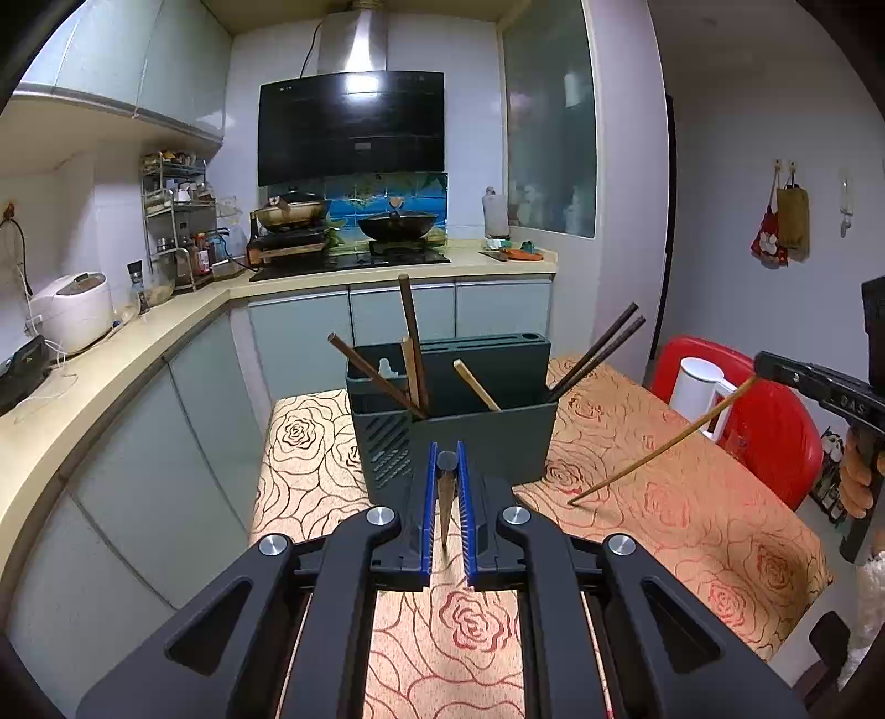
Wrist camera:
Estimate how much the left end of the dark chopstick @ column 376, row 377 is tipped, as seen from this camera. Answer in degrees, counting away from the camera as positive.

-41

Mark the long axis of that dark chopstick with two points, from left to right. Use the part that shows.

column 329, row 334 and column 425, row 419

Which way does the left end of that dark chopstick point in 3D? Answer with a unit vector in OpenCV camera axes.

(-0.46, -0.55, -0.70)

